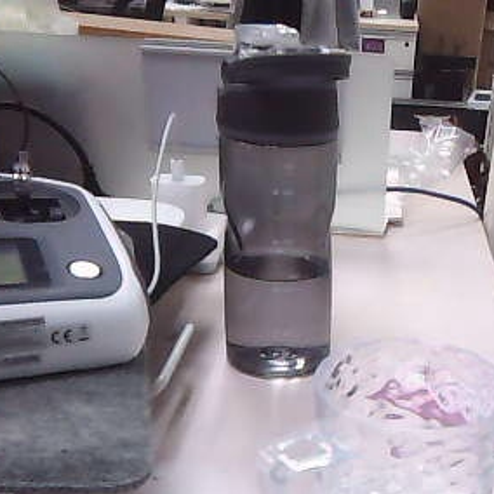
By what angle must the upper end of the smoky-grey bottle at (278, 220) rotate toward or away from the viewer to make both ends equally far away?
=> turn it 18 degrees away from the viewer
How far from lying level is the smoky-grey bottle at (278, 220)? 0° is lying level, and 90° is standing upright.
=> 89 degrees
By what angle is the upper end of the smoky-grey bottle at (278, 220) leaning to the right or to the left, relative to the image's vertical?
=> 1 degree right
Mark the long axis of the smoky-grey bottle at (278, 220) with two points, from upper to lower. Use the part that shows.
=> (280, 46) and (275, 376)
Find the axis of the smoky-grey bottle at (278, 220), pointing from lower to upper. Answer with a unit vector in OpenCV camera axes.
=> (0.01, -0.95, -0.32)
